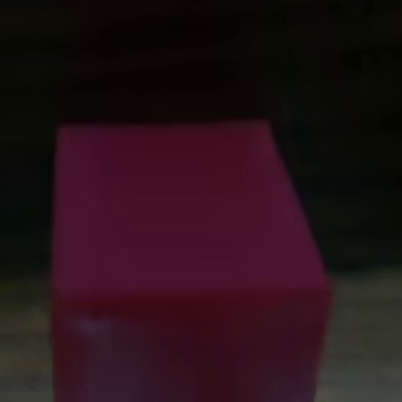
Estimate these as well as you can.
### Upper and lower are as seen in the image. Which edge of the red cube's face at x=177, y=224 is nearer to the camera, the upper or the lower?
Lower.

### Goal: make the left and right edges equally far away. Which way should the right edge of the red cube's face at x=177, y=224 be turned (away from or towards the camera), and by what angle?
Turn it towards the camera by 3°.

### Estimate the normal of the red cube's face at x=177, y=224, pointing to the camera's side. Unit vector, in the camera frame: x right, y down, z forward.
(0.04, -0.80, -0.60)

